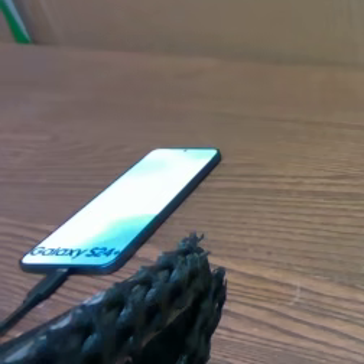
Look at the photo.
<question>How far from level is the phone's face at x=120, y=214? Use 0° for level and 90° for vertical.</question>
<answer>1°</answer>
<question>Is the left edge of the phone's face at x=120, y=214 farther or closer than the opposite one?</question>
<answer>Farther</answer>
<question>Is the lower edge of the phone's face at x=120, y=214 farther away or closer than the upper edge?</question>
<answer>Closer</answer>
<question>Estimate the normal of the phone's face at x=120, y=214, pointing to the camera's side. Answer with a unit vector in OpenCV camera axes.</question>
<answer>x=-0.30, y=-0.82, z=-0.48</answer>
